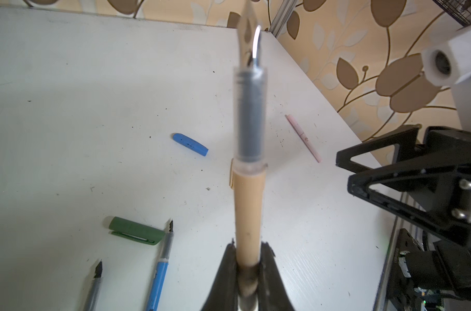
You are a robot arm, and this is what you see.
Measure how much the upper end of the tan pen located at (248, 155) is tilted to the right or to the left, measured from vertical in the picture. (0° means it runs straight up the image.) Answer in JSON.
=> {"direction": "none", "degrees": 0}
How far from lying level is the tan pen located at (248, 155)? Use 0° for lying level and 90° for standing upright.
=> 48 degrees
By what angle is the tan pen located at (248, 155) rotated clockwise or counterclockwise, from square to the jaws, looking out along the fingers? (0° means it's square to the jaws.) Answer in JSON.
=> {"direction": "none", "degrees": 0}
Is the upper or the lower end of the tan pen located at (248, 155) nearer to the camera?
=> upper
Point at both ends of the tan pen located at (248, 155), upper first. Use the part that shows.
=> (249, 0) and (248, 310)
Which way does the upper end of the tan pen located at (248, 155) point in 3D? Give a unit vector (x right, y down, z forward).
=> (-0.03, -0.92, -0.39)
